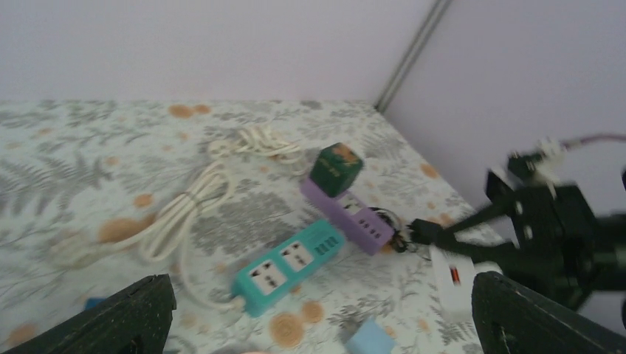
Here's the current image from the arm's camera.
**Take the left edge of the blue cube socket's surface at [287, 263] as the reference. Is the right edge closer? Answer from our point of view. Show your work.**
Normal (right, down, forward): [0.35, -0.69, -0.64]
Result: no

